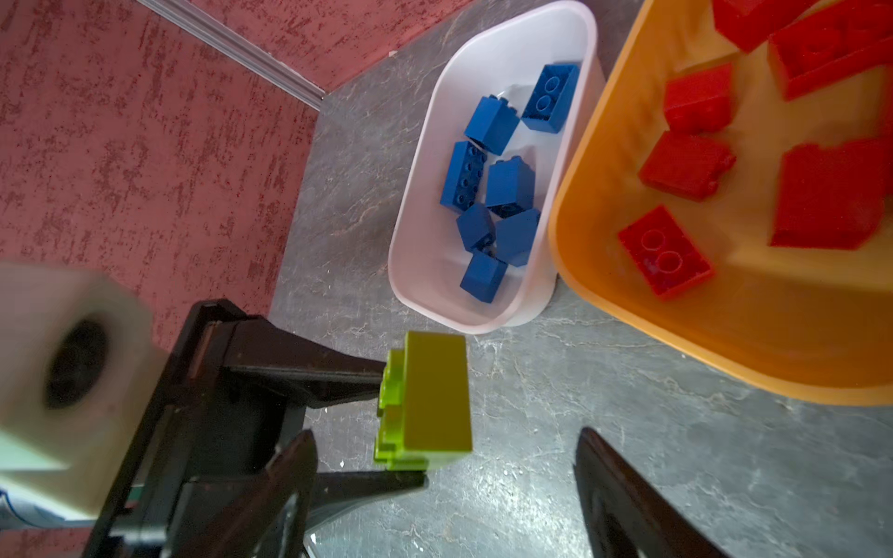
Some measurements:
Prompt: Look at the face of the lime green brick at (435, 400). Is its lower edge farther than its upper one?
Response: nope

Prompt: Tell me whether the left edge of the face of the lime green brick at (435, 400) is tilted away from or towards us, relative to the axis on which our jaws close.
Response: towards

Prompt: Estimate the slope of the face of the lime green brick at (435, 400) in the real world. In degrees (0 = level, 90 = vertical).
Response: 58 degrees

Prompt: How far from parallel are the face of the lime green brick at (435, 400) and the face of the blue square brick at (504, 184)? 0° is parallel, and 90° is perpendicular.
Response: 56 degrees

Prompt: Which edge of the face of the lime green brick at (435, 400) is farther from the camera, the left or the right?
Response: right

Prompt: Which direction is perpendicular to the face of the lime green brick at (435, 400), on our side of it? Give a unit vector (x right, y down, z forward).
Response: [0.23, -0.49, -0.84]

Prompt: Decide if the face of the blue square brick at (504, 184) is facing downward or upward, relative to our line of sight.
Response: up

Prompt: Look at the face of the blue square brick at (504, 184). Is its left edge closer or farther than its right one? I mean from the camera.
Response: farther

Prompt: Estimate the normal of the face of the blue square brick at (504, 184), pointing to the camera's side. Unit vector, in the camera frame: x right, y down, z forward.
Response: [-0.64, -0.18, -0.75]

